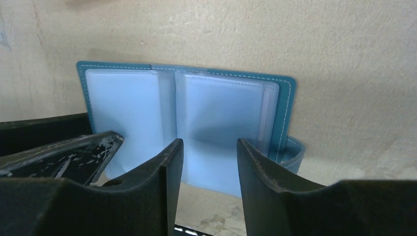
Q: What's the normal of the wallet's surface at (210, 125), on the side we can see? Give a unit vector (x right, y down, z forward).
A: (-0.22, 0.41, -0.88)
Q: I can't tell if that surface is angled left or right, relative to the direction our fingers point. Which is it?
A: left
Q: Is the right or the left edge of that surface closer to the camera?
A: right
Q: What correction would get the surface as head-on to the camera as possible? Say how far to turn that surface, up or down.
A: turn it 27 deg up
